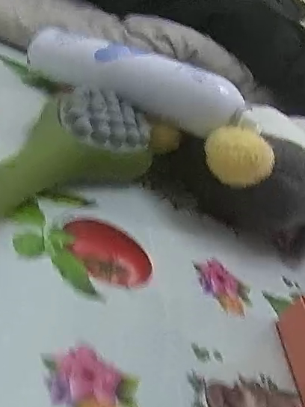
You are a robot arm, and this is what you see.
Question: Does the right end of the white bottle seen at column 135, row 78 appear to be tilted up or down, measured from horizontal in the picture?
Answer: Down.

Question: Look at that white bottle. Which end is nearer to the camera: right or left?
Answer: The right end.

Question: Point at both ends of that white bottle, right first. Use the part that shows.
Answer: column 239, row 120 and column 29, row 45

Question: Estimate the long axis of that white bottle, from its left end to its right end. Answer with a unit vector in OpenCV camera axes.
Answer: [0.81, 0.43, -0.40]

